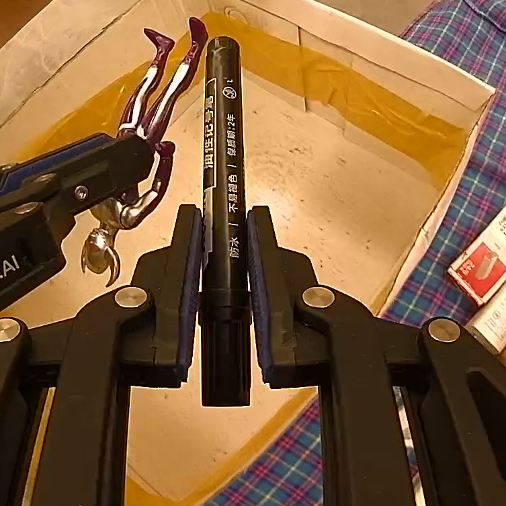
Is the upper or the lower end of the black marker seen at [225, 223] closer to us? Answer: the lower end
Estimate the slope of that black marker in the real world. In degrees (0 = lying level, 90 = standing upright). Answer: 1°
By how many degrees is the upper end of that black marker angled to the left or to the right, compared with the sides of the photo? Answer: 1° to the left
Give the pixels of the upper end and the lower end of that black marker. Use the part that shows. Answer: [222, 36] and [227, 407]
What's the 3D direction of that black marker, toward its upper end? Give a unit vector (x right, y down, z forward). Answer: x=-0.04, y=-0.95, z=0.29
